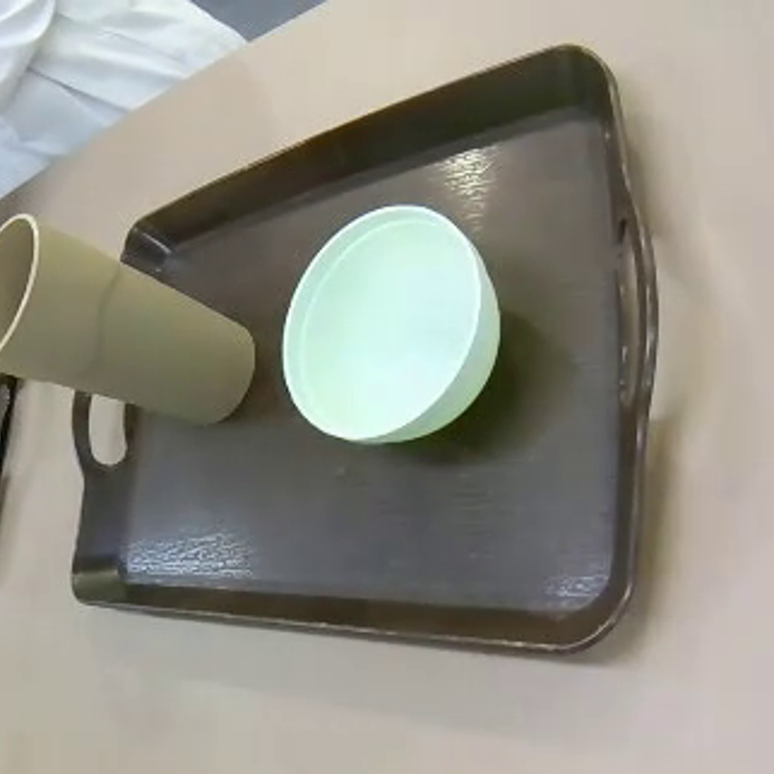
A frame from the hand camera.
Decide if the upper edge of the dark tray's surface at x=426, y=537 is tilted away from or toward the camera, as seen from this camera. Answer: Away.
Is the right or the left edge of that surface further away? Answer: Left.
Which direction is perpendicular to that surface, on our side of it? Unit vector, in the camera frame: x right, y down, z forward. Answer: (-0.60, -0.30, -0.74)
